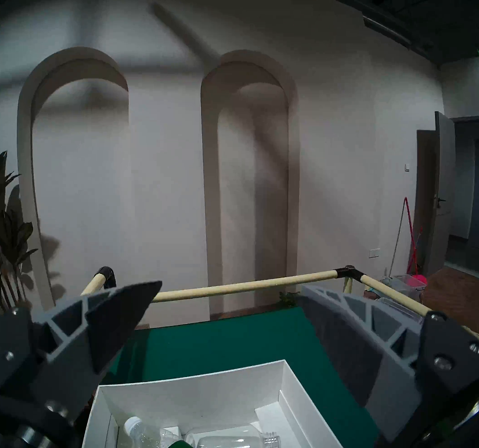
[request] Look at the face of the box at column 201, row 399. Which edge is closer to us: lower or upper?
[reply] the upper edge
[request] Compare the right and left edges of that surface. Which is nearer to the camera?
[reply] the left edge
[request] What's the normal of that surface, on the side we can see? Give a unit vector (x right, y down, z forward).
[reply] [0.27, 0.20, -0.94]
